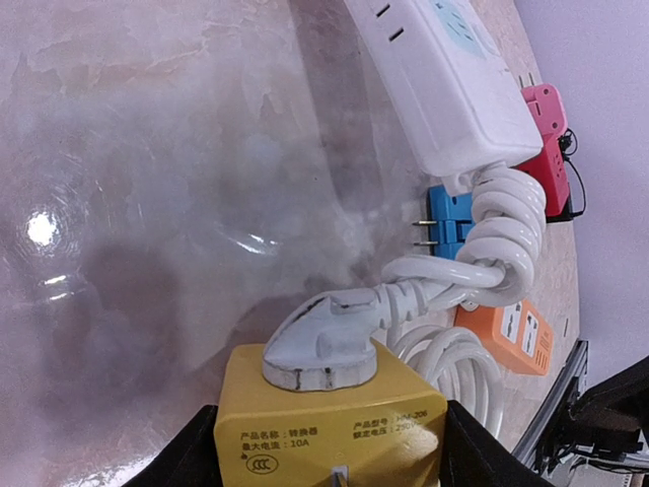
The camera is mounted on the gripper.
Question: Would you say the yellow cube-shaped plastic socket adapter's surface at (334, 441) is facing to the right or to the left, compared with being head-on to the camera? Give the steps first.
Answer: Normal (right, down, forward): [0.16, -0.01, -0.99]
Result: right

